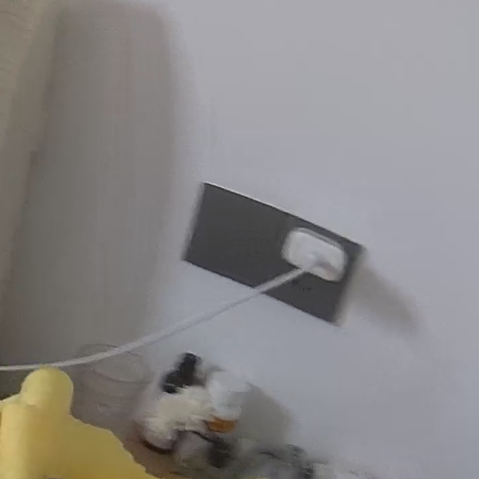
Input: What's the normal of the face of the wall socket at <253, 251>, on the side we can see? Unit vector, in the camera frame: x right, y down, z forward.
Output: [-0.13, 0.05, -0.99]
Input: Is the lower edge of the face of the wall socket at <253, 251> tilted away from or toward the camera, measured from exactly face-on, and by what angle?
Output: away by 4°
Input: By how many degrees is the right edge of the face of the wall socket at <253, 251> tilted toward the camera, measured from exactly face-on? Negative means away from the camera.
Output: 6
